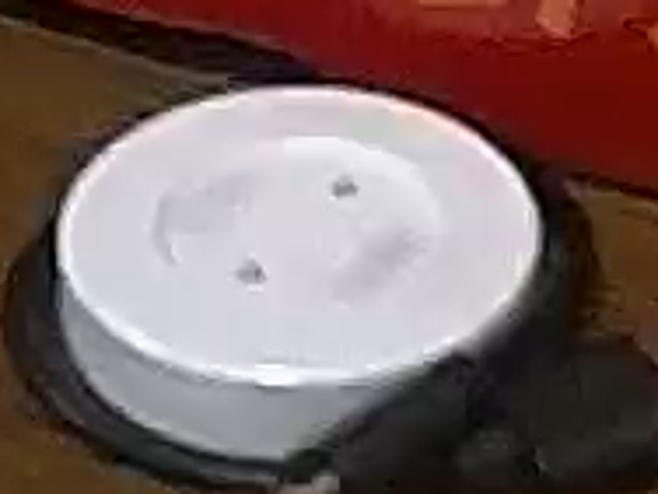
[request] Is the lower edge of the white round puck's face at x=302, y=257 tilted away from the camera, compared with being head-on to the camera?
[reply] nope
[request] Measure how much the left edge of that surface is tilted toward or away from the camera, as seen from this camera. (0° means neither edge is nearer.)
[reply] 5 deg away
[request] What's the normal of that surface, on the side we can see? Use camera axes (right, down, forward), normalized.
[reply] x=-0.05, y=-0.76, z=-0.65
